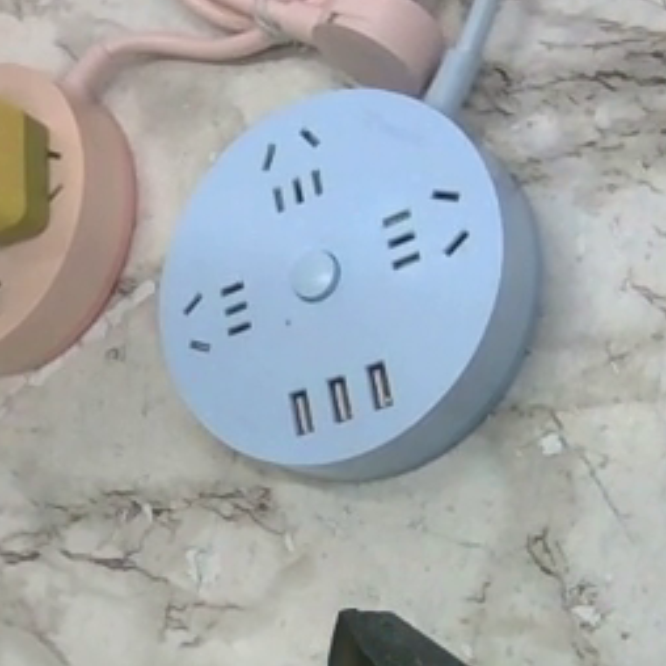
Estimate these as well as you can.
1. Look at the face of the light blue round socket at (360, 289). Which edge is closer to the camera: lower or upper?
the lower edge
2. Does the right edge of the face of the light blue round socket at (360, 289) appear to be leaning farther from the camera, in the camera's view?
no
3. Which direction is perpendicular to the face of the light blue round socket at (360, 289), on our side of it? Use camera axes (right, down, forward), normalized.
[-0.46, -0.23, -0.86]
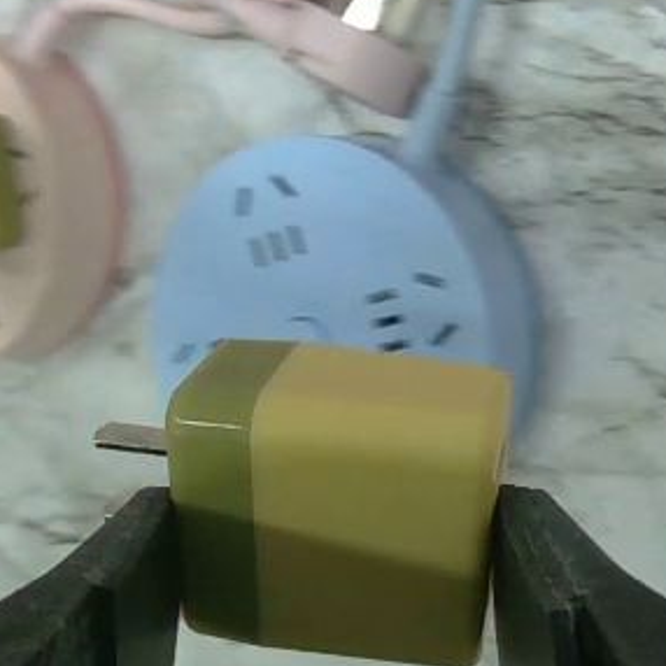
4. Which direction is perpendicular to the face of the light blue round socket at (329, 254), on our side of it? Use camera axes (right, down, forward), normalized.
[-0.54, 0.13, -0.83]
